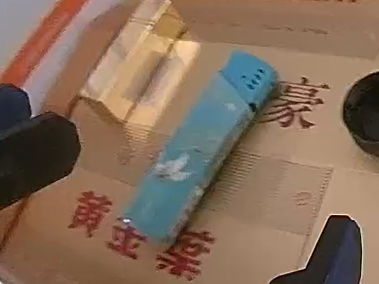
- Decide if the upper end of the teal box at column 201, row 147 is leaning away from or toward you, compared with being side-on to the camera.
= away from me
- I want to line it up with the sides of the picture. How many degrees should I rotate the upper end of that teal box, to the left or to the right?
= turn it to the left by 34°
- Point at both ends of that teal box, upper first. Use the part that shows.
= column 263, row 60 and column 143, row 236
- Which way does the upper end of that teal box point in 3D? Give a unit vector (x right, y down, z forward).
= (0.58, -0.80, 0.17)
